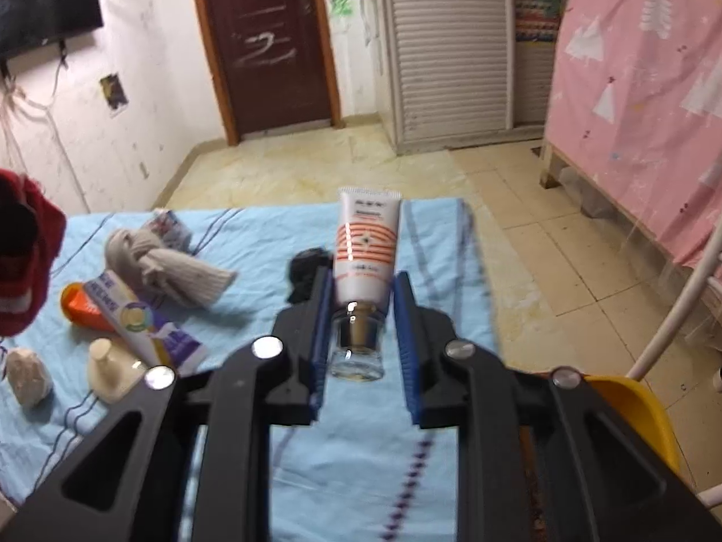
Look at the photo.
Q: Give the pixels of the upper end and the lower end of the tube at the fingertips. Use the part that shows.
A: (369, 189) and (356, 380)
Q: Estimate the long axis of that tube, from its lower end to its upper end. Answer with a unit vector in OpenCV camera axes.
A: [0.06, -0.89, 0.45]
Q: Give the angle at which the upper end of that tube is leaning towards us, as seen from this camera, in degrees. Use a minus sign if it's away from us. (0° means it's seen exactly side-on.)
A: -26
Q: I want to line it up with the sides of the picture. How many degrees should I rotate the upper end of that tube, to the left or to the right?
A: Turn it 4° left
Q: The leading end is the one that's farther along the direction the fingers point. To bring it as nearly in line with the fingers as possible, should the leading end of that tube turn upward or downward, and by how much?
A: Turn it 37° down
